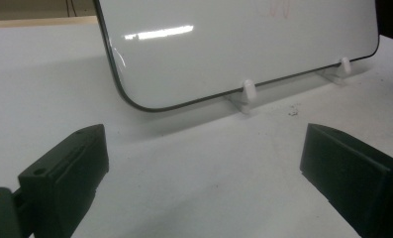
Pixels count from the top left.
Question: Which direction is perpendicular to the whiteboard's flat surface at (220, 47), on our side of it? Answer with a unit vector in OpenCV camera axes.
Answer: [0.47, 0.02, -0.88]

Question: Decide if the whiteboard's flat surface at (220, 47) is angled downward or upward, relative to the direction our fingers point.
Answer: Up

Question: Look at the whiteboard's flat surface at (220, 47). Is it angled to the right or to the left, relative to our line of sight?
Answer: Right

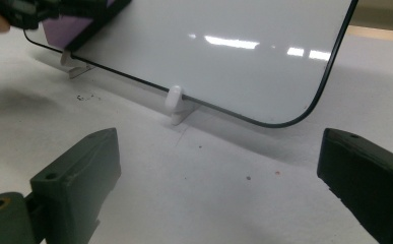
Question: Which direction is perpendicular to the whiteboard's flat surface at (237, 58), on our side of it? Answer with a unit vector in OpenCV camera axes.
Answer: [-0.46, -0.02, -0.89]

